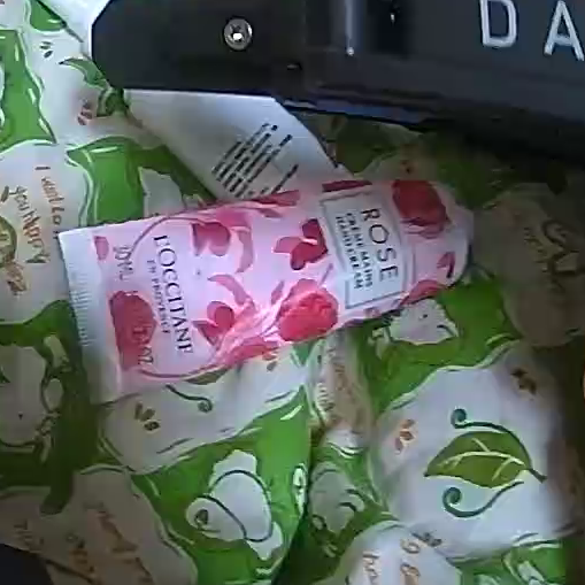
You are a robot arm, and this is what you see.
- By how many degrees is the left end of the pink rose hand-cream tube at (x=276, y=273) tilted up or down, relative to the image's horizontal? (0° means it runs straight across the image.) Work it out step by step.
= Ends: left (x=78, y=330); right (x=468, y=211)
Result: down by 17°
